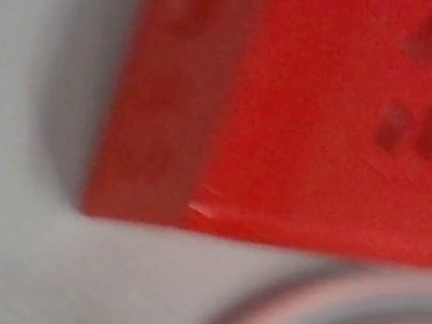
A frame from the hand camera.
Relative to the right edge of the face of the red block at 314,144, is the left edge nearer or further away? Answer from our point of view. Nearer.
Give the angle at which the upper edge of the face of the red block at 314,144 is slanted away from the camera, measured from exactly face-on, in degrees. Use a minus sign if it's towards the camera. -1
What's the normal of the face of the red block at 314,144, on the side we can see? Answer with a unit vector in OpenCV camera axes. x=0.44, y=0.02, z=-0.90
